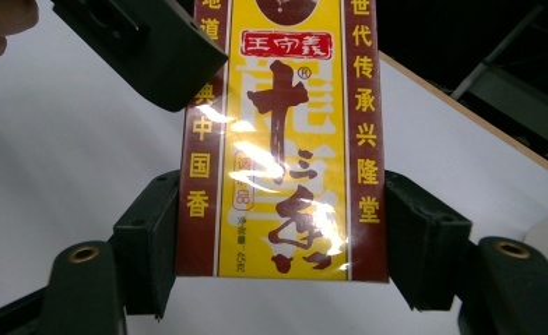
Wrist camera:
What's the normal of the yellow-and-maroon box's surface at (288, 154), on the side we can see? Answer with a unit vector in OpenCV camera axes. [0.06, -0.23, -0.97]
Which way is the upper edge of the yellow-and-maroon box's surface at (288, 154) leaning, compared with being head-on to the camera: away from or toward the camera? away
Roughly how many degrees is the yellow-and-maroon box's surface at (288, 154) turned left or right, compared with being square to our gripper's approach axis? 1° left
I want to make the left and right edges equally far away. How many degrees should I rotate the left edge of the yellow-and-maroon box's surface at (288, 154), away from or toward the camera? turn it 7° away from the camera
